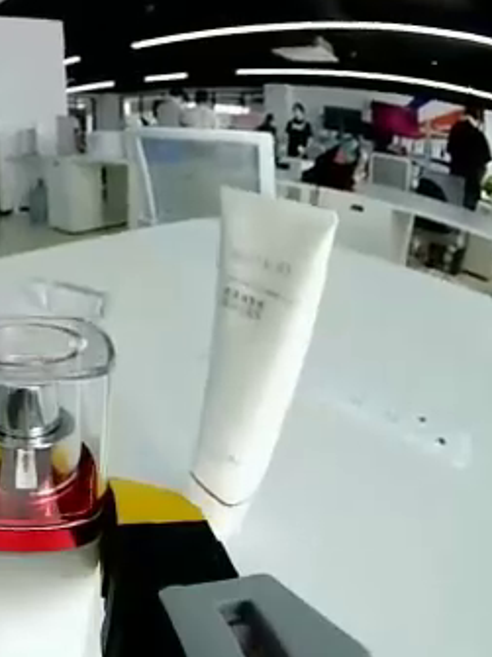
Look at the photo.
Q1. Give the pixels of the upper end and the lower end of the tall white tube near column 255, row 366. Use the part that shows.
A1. column 278, row 193 and column 204, row 532

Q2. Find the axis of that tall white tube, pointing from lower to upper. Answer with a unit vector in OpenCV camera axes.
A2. x=0.15, y=-0.92, z=-0.36

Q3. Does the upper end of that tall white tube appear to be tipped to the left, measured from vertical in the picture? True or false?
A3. False.

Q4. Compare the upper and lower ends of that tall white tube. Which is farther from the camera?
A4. Lower.

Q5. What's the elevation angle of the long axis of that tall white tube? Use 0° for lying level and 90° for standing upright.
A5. 86°.

